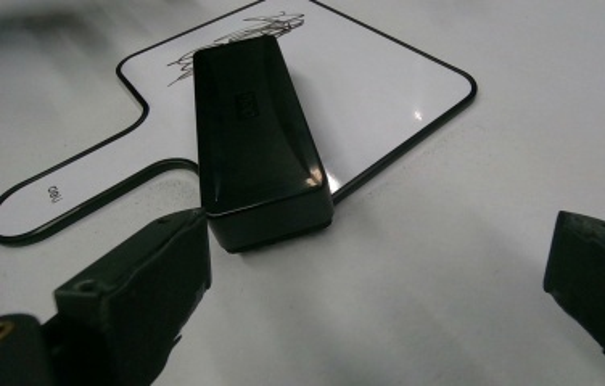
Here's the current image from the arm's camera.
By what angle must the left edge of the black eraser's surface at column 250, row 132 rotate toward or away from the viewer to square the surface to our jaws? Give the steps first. Normal (right, down, forward): (-0.17, -0.60, -0.78)
Line between the fingertips: (0.99, 0.01, -0.10)
Result: turn it toward the viewer by 5°
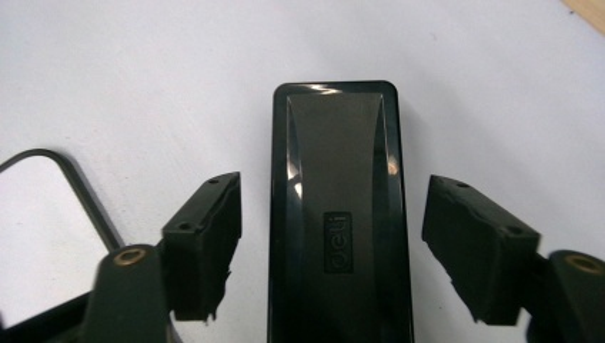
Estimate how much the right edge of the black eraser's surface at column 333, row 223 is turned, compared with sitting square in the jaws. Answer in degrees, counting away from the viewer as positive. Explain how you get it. Normal (right, down, forward): (-0.06, -0.22, -0.97)
Line between the fingertips: (1.00, 0.01, 0.01)
Result: -4
